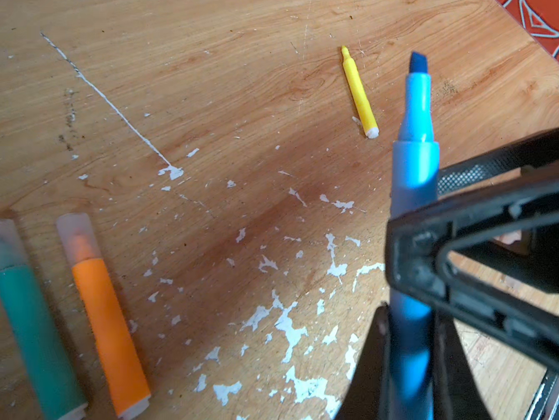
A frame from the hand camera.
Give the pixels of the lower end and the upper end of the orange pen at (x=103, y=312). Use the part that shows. (x=138, y=414) and (x=70, y=213)
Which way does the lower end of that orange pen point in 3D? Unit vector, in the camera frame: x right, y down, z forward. [0.45, 0.84, -0.30]
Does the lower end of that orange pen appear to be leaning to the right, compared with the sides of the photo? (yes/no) yes
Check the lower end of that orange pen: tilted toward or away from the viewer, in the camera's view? toward
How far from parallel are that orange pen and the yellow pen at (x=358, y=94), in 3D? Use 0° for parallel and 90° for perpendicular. 15°
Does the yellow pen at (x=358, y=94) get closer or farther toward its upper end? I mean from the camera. farther
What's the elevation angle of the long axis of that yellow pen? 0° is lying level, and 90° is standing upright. 0°
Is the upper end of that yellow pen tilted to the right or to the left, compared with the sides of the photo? left
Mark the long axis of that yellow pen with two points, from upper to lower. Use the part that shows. (x=343, y=46) and (x=373, y=138)
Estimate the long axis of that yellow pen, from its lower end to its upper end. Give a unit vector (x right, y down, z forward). [-0.21, -0.93, 0.30]
